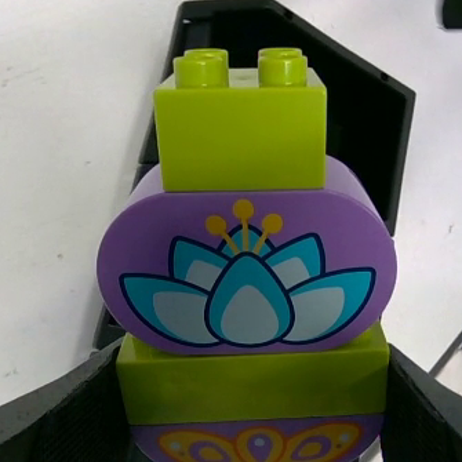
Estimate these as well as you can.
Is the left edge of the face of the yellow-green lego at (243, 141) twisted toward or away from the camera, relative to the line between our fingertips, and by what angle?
3° toward
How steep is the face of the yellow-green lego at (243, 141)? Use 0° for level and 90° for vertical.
42°
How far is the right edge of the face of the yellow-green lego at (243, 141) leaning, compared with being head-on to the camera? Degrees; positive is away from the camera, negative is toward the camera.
-1
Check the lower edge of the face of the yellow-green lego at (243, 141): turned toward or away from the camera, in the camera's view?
Away
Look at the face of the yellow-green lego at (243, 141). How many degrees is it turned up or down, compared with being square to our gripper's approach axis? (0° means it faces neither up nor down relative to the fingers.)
24° up
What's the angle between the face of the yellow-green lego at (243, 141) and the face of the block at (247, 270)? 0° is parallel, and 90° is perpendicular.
1°
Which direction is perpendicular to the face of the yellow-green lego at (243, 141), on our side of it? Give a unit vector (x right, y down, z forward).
(-0.04, 0.35, -0.94)
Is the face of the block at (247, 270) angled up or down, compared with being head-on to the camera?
Down
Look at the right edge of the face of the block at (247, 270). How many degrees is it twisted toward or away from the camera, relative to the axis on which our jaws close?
4° away
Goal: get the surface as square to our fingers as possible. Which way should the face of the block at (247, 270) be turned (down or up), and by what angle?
Turn it 23° down
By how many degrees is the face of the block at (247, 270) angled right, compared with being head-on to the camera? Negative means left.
0
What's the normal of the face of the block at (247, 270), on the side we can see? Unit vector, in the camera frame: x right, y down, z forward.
(-0.03, 0.37, -0.93)
